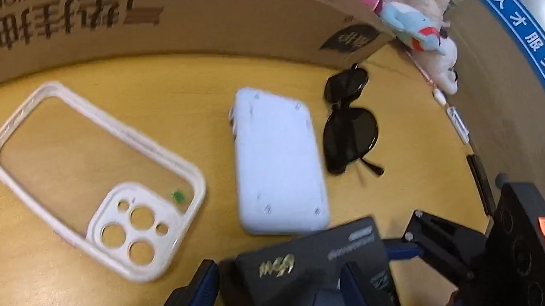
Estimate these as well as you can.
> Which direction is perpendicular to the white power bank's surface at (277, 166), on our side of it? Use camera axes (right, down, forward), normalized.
[0.40, -0.46, -0.79]
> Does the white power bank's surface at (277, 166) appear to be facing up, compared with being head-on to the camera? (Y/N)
Y
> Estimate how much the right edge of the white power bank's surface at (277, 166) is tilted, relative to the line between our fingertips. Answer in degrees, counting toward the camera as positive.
-24
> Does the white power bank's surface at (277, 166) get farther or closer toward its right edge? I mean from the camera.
farther
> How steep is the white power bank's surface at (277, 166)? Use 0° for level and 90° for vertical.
5 degrees
